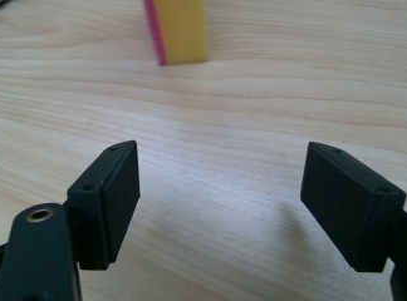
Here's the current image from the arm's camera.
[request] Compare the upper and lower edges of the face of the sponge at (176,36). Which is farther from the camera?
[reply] lower
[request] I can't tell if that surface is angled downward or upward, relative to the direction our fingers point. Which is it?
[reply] down
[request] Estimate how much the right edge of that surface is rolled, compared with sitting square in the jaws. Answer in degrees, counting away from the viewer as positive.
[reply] 5
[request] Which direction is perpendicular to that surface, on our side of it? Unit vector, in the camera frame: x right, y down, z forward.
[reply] x=0.10, y=0.86, z=-0.51
